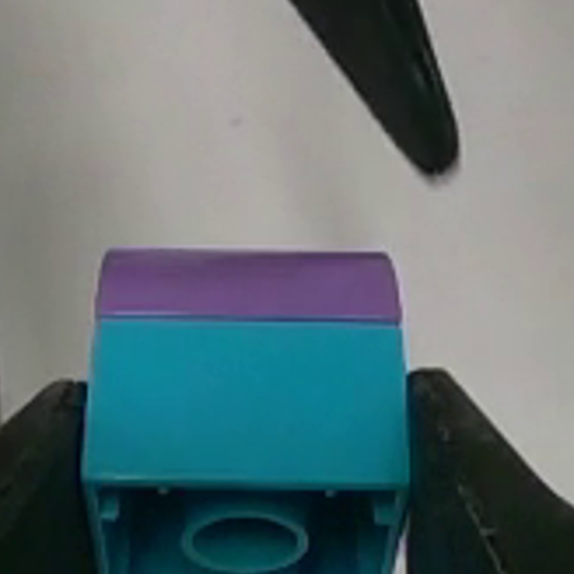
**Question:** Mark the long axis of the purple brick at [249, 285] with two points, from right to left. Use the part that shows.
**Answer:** [400, 287] and [96, 284]

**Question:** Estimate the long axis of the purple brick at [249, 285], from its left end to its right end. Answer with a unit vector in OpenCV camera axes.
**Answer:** (1.00, 0.01, 0.05)

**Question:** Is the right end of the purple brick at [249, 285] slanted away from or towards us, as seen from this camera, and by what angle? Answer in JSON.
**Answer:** {"direction": "away", "degrees": 2}

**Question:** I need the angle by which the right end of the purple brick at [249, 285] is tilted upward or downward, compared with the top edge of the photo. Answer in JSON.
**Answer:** {"direction": "down", "degrees": 1}

